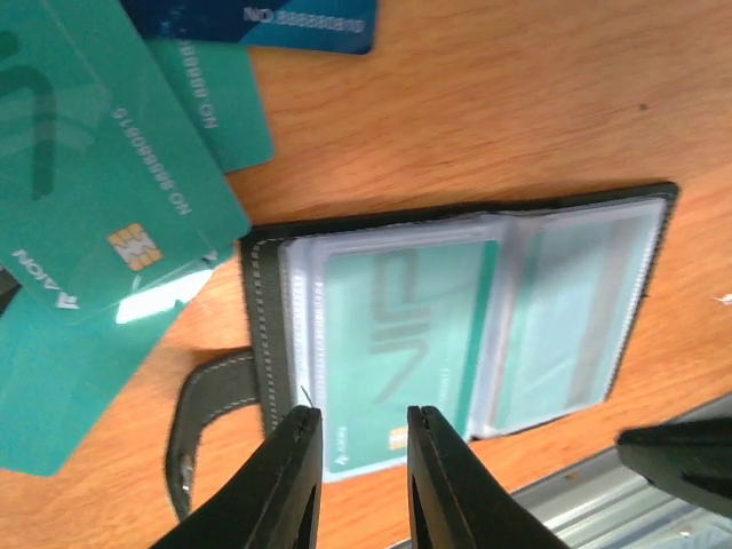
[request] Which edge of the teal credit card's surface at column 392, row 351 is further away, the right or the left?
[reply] the right edge
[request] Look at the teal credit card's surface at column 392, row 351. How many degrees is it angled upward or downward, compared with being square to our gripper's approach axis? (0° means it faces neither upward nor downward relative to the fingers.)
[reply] downward by 1 degree
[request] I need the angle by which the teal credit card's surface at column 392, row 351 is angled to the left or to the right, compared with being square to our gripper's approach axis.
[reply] to the right by 19 degrees
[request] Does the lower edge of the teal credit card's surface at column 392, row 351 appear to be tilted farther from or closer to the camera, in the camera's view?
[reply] farther from the camera
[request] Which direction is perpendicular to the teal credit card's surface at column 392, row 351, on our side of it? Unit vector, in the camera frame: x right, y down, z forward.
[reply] (0.31, 0.44, -0.84)
